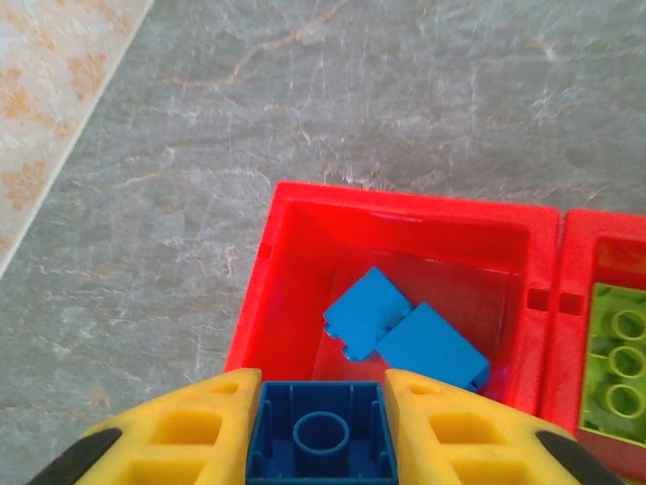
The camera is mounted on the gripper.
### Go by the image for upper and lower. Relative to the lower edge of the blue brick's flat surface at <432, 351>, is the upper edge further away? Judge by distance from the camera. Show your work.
Normal (right, down, forward): [-0.37, -0.56, -0.75]
Result: Yes.

